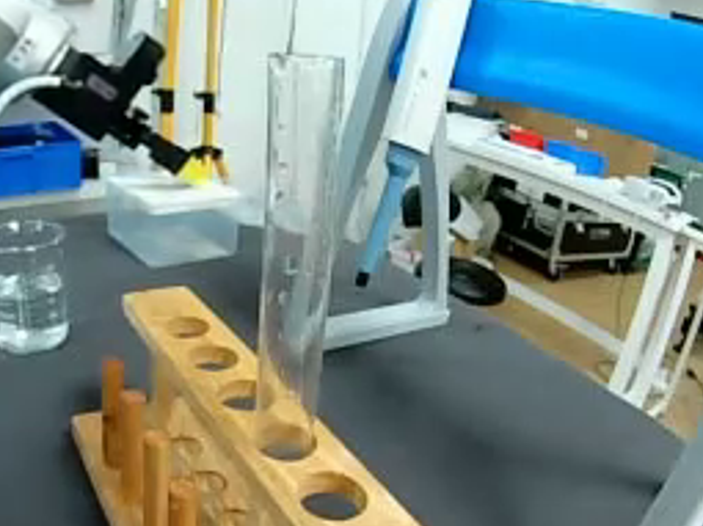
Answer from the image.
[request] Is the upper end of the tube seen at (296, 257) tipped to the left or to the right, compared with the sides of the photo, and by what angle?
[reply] to the right by 4°
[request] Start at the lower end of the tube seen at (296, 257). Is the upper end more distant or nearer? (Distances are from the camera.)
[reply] nearer
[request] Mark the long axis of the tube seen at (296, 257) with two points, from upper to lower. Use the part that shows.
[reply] (305, 56) and (279, 458)
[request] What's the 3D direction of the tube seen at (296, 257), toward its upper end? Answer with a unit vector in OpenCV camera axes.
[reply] [0.11, -0.92, -0.37]
